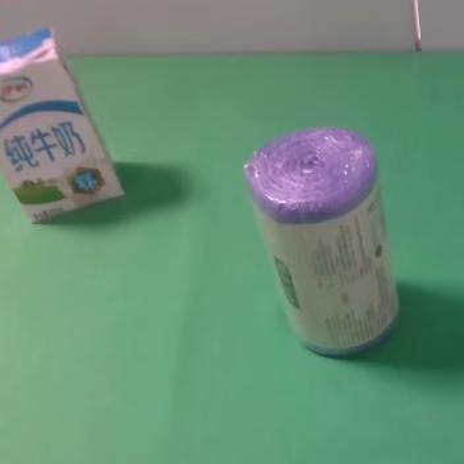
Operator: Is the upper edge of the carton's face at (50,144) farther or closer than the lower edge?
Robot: Closer
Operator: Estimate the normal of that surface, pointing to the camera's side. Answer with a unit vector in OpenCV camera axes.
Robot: (0.24, 0.59, -0.77)
